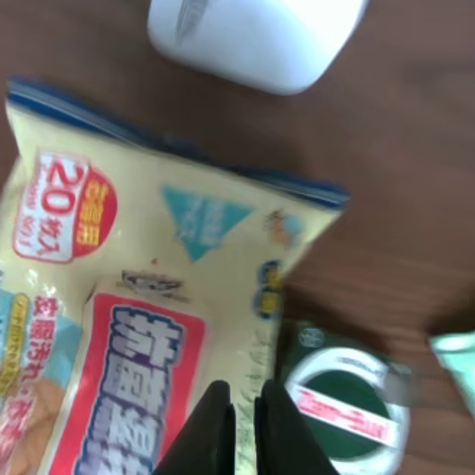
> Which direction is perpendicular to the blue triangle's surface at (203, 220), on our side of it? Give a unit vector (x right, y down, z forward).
(0.27, -0.06, -0.96)
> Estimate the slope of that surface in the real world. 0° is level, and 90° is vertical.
11 deg.
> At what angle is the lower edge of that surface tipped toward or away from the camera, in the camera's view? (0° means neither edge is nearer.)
5 deg toward.
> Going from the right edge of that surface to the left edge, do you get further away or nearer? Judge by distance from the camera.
Nearer.
